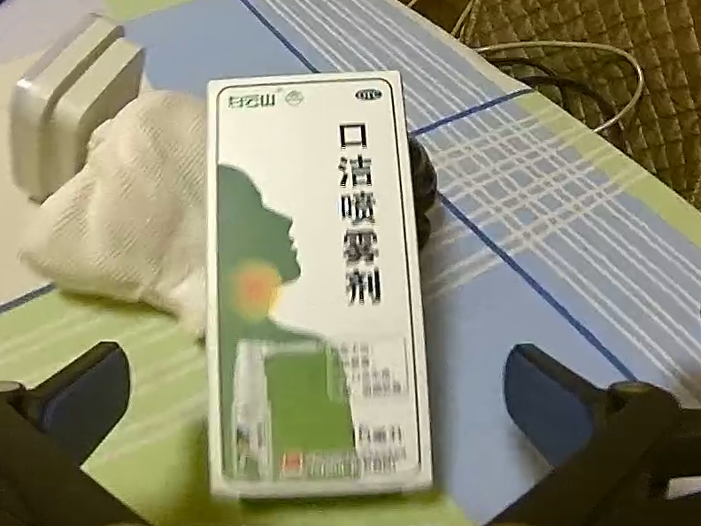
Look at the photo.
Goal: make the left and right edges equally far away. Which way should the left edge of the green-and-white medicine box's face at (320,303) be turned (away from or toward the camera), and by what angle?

Turn it 1° away from the camera.

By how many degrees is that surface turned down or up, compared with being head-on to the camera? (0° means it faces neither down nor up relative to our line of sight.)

8° up.

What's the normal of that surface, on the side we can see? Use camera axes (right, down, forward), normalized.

[0.06, -0.20, -0.98]

